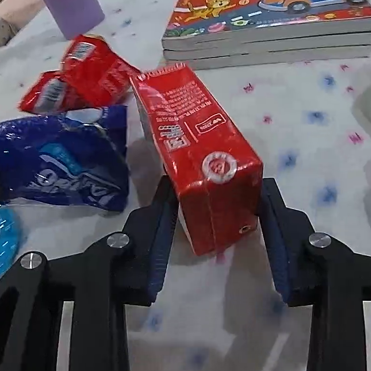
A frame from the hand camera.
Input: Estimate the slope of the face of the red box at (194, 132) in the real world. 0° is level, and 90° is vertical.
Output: 6°
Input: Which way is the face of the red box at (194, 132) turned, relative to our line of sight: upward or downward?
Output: Up
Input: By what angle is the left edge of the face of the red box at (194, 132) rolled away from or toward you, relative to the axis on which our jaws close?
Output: 11° away
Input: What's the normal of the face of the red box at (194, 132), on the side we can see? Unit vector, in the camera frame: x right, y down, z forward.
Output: [-0.26, -0.53, -0.81]
